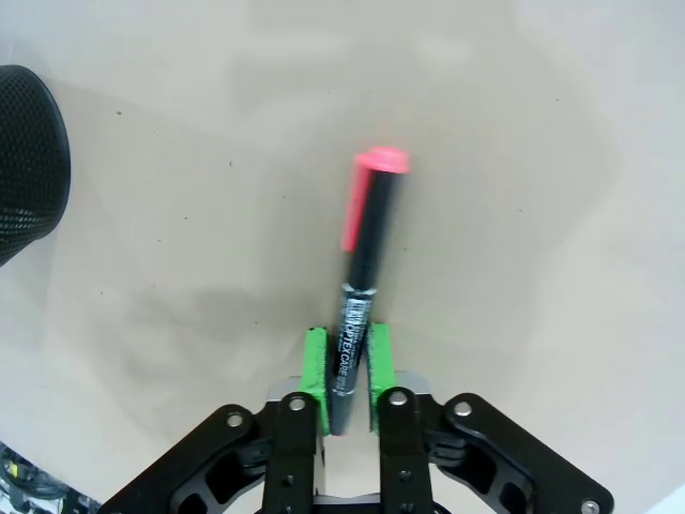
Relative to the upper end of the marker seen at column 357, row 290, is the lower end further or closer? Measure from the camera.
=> Further
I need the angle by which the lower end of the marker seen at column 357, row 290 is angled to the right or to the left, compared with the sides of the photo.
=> 9° to the left
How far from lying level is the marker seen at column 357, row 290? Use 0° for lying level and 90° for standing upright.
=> 1°
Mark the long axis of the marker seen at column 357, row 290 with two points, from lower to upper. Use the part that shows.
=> column 335, row 434 and column 378, row 146
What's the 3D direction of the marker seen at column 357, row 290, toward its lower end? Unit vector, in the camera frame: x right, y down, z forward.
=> (-0.11, 0.88, 0.45)
